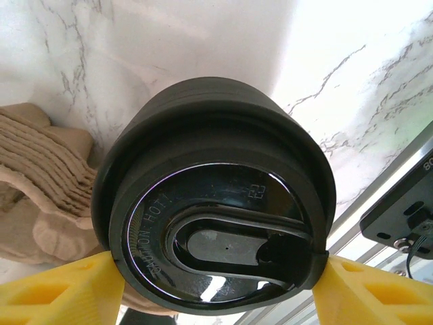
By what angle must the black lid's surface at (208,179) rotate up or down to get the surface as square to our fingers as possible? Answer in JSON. {"turn": "up", "degrees": 1}
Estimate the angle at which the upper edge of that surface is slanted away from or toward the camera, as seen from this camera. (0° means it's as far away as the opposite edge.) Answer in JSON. {"direction": "toward", "degrees": 30}
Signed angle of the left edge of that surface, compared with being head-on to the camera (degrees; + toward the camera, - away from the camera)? 0
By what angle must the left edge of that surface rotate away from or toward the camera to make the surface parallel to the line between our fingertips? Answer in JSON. {"turn": "away", "degrees": 2}
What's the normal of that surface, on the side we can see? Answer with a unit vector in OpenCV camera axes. x=0.03, y=0.44, z=-0.90
